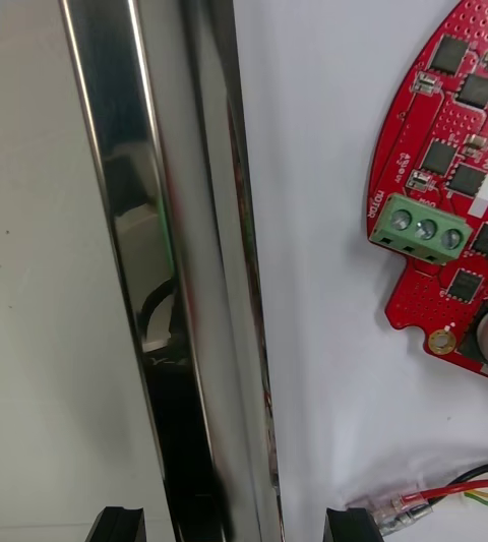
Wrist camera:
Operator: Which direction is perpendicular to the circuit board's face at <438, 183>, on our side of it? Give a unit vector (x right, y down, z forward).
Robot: (-0.18, 0.10, -0.98)
